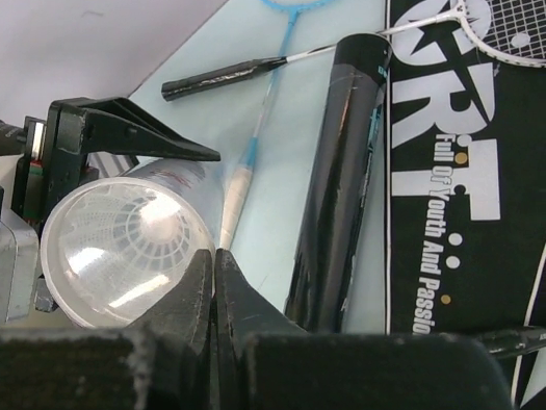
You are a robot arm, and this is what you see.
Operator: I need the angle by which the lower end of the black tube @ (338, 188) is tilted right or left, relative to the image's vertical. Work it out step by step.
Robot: Ends: lower (310, 331); upper (368, 34)
Result: left by 11°
